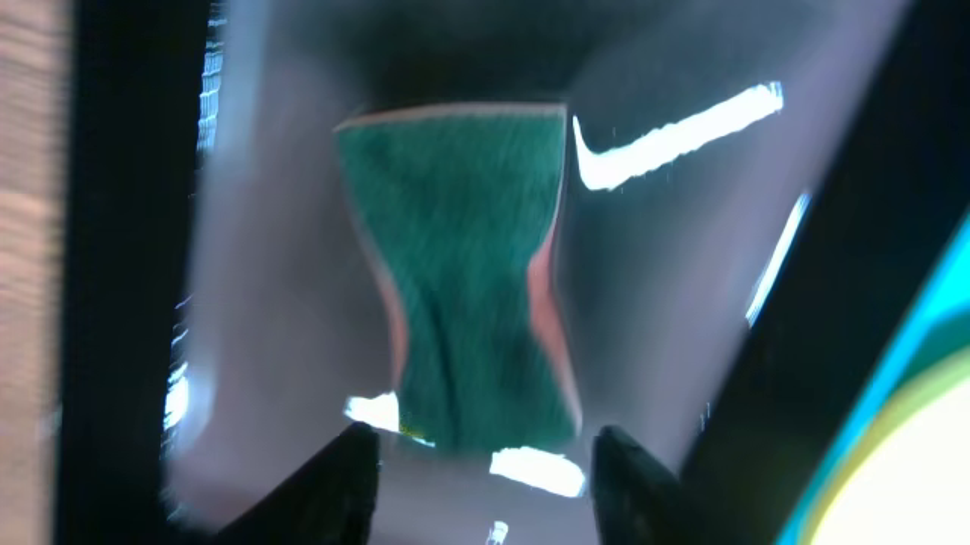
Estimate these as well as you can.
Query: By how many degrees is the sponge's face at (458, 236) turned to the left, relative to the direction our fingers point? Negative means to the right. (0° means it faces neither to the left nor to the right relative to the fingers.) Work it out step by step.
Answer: Normal (right, down, forward): (-0.09, 0.32, -0.94)
Fingers: (0.01, -0.44, 0.90)
Result: 5
